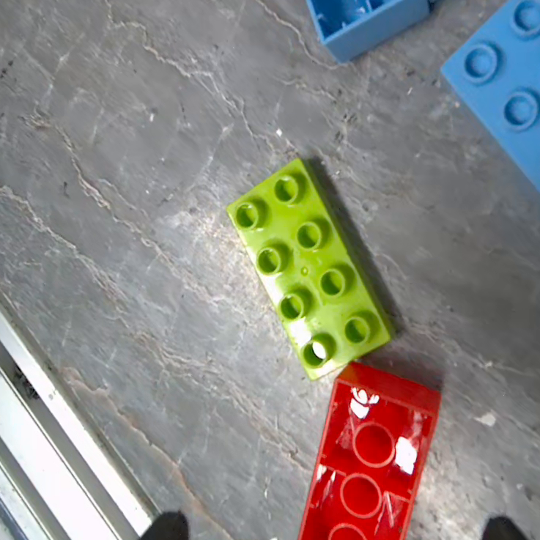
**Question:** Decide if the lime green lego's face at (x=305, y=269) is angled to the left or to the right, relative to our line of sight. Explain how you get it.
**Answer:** Normal (right, down, forward): [-0.38, 0.08, -0.92]
Result: to the left

